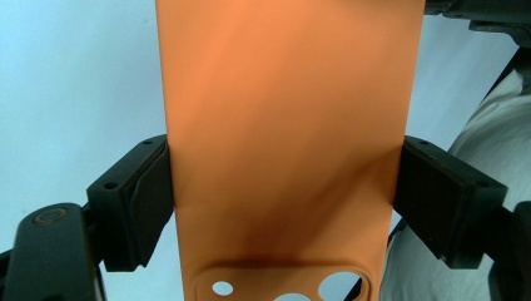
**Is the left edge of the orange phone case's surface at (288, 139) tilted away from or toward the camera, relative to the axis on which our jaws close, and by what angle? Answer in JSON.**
{"direction": "toward", "degrees": 1}

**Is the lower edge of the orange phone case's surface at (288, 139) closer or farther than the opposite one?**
Farther.

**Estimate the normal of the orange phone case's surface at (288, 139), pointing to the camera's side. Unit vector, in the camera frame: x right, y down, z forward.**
[0.01, 0.26, -0.96]

